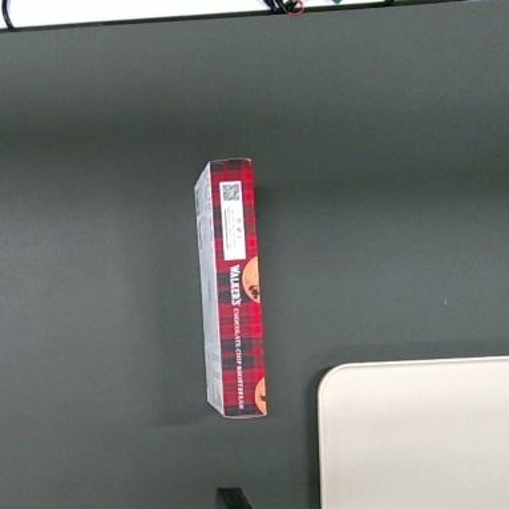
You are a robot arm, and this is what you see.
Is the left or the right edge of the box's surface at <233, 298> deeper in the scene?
Right
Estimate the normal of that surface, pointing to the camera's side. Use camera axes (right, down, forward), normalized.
x=0.26, y=-0.13, z=-0.96
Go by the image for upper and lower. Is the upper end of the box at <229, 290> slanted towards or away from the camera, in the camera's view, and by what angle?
4 degrees away
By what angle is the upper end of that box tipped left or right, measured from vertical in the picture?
5 degrees left
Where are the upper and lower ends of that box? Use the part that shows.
<217, 160> and <241, 416>
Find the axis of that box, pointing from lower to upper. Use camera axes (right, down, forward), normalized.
x=-0.11, y=-0.99, z=0.13
